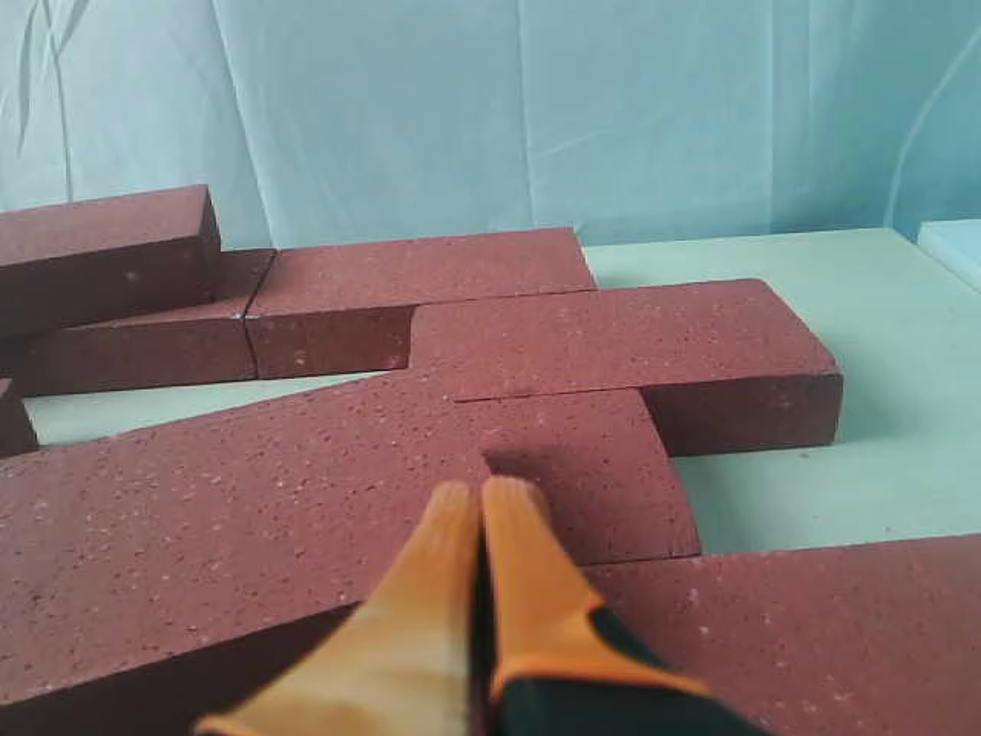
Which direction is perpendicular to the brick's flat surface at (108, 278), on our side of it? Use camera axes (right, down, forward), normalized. x=0.30, y=0.50, z=-0.81
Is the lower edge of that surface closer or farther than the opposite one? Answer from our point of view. farther
